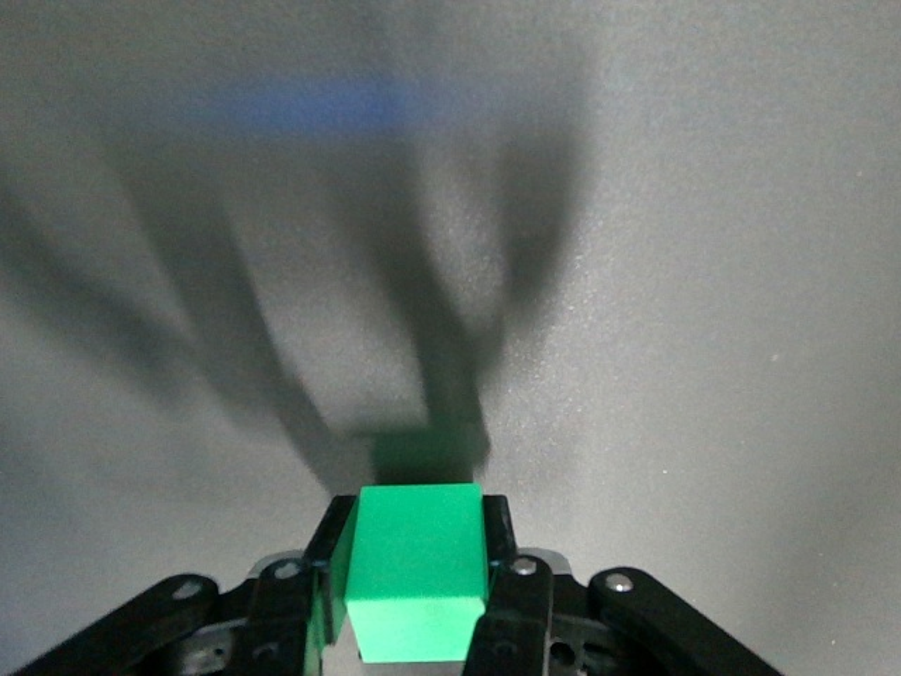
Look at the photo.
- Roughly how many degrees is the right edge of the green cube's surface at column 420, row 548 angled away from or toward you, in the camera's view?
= 2° toward me
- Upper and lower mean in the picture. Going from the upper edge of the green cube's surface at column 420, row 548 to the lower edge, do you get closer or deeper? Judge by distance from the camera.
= closer
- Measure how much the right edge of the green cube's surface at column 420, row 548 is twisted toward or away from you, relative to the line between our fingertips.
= 2° away from me
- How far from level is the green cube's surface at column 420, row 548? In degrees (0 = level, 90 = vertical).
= 88°
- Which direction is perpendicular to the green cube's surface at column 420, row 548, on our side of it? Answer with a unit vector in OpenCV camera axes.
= [0.01, -0.77, -0.64]
